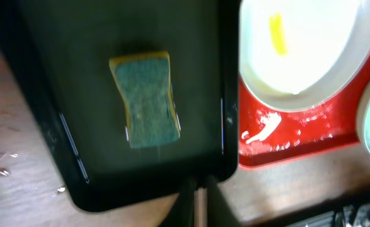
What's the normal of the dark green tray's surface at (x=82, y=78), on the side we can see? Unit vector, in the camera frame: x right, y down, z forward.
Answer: (0.18, 0.39, -0.90)
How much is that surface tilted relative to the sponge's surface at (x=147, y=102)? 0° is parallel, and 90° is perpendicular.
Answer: 1°
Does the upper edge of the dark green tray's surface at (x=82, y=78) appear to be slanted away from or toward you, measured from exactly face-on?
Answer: Toward me
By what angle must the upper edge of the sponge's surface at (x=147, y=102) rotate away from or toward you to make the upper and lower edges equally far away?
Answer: Turn it away from me by 21°
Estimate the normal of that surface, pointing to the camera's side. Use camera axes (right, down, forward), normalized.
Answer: (0.19, 0.40, -0.90)
